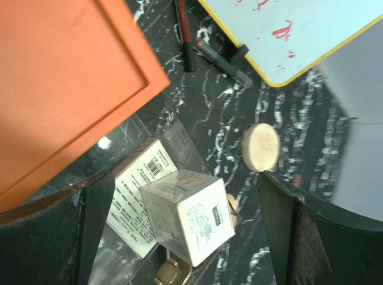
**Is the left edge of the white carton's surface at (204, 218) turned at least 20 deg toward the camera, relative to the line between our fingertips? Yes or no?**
Yes.

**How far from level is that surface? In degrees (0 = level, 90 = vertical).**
2 deg.

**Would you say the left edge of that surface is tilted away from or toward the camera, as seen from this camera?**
Toward.

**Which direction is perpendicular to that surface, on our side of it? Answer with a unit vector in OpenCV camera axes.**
x=0.62, y=-0.02, z=-0.78

